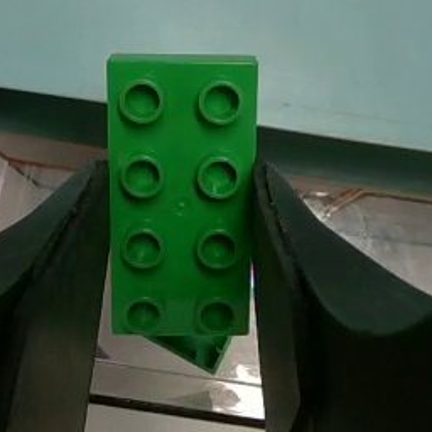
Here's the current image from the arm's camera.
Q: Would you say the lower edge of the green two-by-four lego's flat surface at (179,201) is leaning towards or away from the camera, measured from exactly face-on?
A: Away from the camera
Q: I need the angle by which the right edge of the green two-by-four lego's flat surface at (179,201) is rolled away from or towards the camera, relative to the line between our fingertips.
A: 5 degrees away from the camera
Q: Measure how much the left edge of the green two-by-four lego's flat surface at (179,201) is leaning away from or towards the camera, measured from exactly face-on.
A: 2 degrees towards the camera
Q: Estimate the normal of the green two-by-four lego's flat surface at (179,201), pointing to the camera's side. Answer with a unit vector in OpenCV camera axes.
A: [0.09, 0.28, -0.95]
